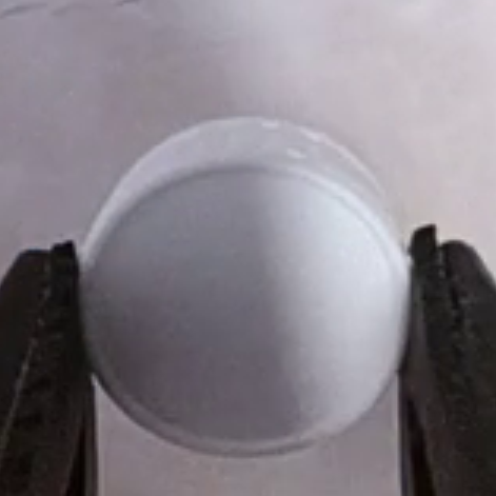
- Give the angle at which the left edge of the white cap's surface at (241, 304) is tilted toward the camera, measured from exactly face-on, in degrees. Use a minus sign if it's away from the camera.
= -1
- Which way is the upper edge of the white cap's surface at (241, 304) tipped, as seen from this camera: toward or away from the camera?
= Toward
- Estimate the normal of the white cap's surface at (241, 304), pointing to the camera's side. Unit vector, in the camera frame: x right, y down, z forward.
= [-0.02, 0.16, -0.99]
